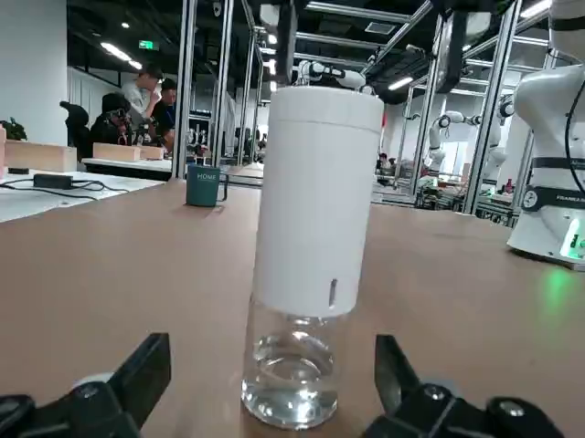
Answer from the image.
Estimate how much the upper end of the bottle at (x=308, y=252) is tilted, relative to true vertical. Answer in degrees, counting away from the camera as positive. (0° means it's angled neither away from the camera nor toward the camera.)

-3

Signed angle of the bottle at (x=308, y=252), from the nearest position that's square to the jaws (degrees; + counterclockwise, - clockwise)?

-8

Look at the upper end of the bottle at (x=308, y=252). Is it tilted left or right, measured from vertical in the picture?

right

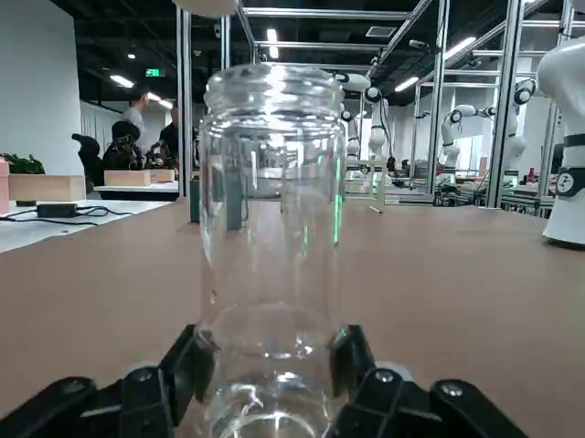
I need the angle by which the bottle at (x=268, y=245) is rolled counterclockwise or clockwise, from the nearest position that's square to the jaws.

clockwise by 3°

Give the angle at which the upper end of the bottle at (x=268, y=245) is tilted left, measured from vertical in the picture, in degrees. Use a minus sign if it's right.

-2

